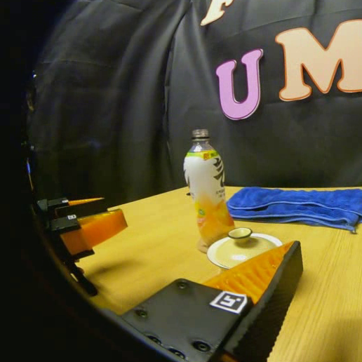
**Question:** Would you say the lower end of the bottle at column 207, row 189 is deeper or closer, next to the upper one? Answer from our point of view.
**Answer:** deeper

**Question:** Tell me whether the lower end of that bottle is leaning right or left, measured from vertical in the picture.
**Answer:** right

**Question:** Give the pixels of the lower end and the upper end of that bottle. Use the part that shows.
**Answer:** column 223, row 249 and column 200, row 129

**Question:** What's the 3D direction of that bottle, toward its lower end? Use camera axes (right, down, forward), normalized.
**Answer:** [0.14, 0.98, 0.12]

